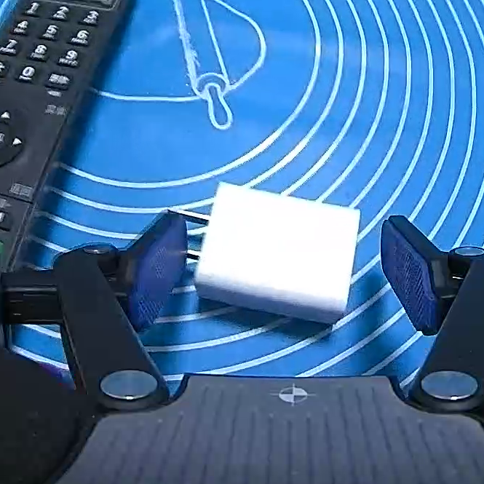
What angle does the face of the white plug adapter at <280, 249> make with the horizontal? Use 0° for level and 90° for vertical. 2°.
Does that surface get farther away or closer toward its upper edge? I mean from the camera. Farther away.
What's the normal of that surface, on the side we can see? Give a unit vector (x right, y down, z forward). x=-0.03, y=-0.30, z=-0.95
